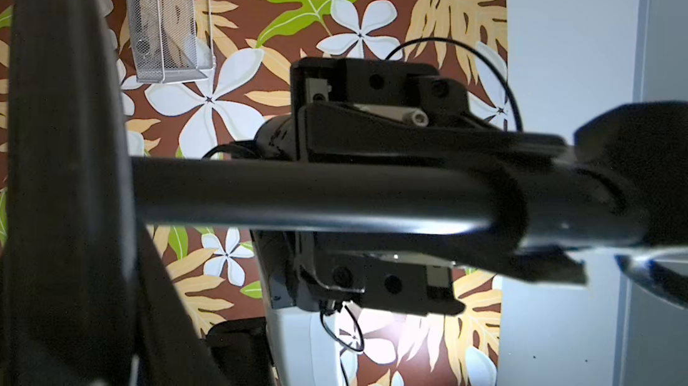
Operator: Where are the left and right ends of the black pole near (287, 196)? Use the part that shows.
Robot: (131, 188) and (498, 207)
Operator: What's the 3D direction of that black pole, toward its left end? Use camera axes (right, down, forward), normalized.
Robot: (-0.78, 0.04, -0.63)
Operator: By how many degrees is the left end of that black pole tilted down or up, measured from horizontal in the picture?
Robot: up by 3°
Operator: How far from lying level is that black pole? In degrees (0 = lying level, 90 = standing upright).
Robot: 80°
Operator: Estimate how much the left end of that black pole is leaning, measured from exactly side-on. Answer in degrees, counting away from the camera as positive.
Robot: -37
